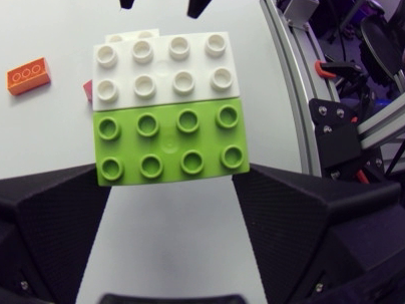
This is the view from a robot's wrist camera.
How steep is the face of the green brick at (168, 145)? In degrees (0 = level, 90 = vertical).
19°
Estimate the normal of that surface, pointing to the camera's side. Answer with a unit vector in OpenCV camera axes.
(0.13, 0.02, -0.99)
